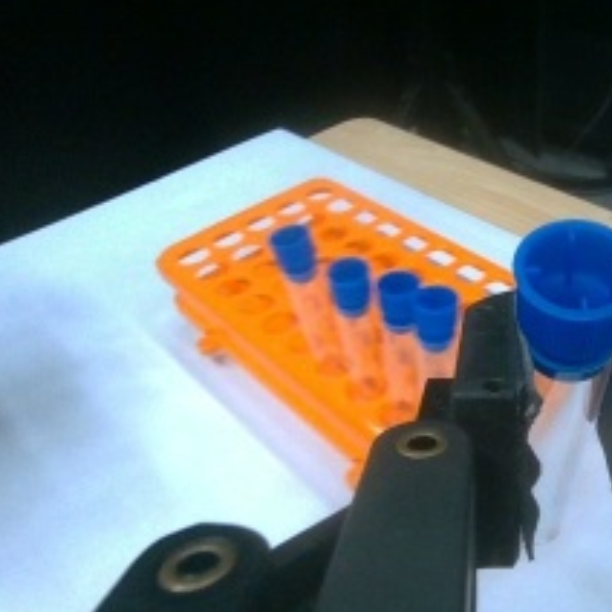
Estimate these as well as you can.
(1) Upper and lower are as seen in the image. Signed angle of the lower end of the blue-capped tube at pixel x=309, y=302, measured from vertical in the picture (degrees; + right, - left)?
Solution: 17
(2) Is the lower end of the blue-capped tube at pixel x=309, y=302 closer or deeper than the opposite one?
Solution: Deeper.
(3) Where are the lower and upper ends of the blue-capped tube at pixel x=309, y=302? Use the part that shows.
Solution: x=331, y=376 and x=286, y=227
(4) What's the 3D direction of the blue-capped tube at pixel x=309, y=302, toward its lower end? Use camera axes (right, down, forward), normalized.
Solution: x=0.22, y=0.74, z=0.63
